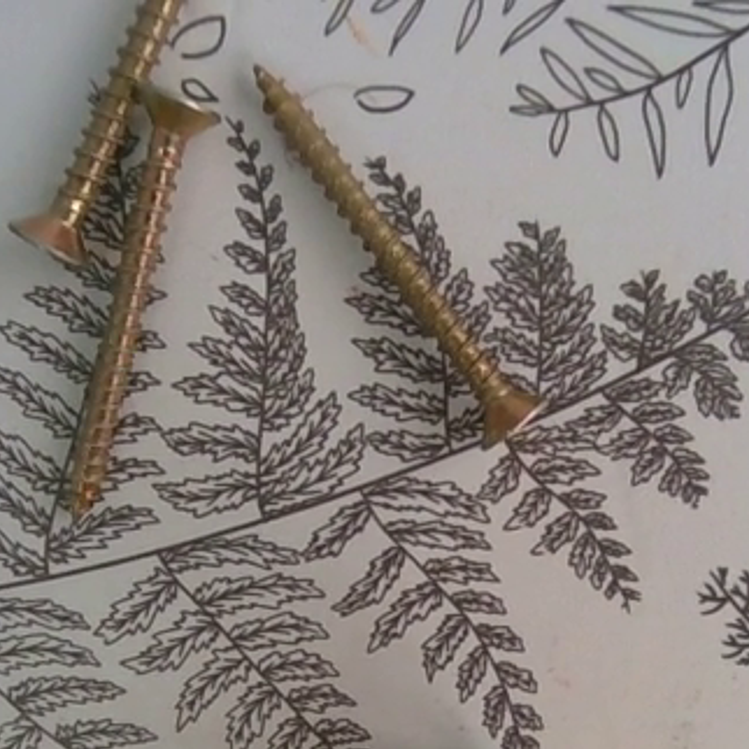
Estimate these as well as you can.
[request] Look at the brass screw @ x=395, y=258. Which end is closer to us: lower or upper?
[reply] The lower end.
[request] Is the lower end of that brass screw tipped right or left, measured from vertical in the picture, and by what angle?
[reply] 36° right.
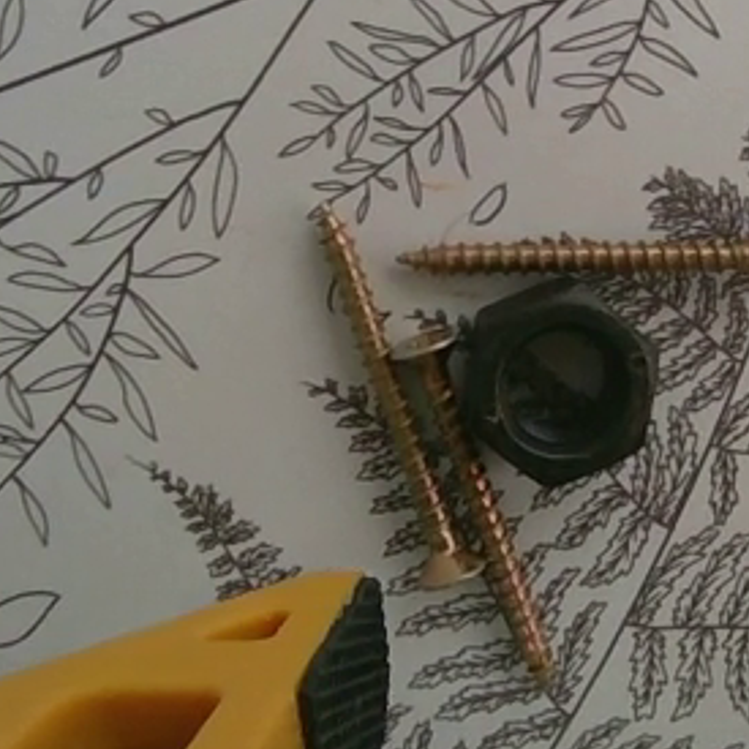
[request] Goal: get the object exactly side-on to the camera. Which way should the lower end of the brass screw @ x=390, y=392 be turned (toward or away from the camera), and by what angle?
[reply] Turn it 11° toward the camera.
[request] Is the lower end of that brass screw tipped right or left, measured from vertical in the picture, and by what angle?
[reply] 19° right.
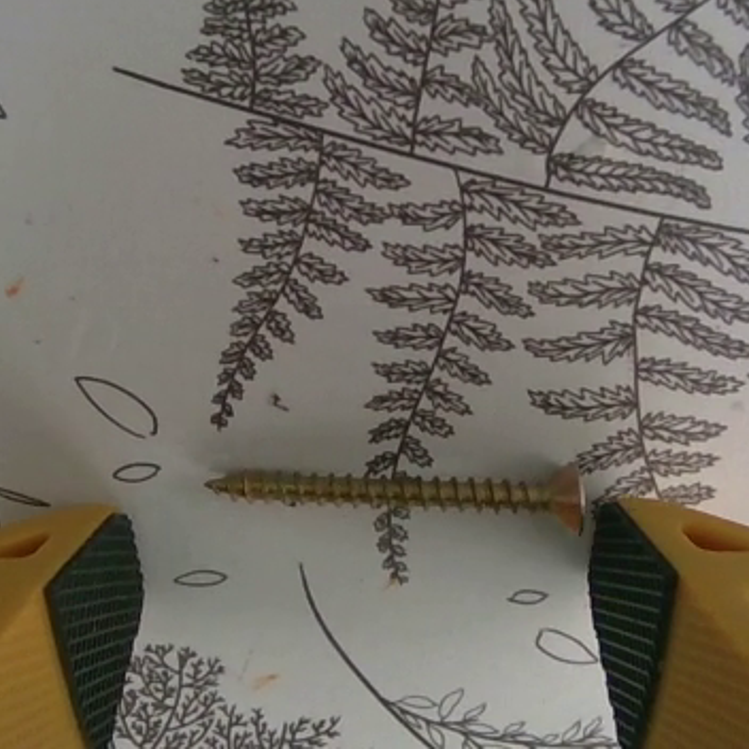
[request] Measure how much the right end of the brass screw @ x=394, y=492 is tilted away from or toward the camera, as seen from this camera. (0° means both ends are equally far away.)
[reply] 5° away from the camera.
